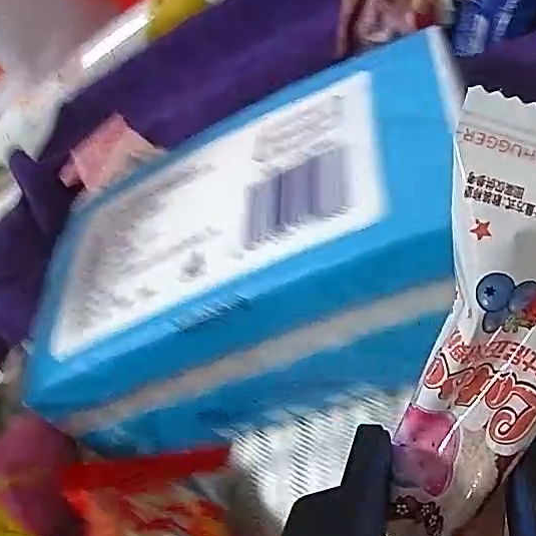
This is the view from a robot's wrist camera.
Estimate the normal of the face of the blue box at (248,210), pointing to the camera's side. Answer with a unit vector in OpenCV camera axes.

[-0.55, -0.54, -0.64]

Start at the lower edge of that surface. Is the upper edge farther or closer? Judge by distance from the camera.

Farther.

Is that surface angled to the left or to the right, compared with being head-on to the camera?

Left.

